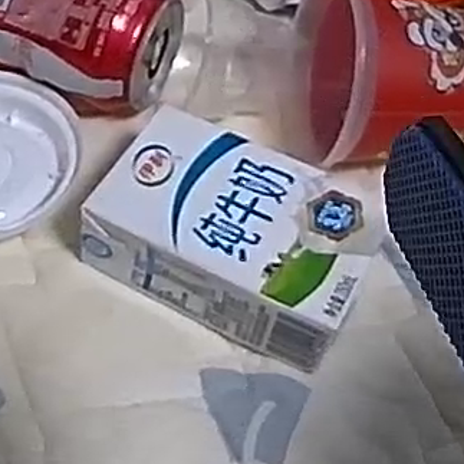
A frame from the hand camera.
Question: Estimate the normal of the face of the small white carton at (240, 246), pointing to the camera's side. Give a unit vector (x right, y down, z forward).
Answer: x=0.12, y=-0.56, z=-0.82

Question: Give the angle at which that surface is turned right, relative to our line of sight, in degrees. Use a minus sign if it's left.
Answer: 9

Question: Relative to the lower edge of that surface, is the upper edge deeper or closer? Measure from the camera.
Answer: deeper

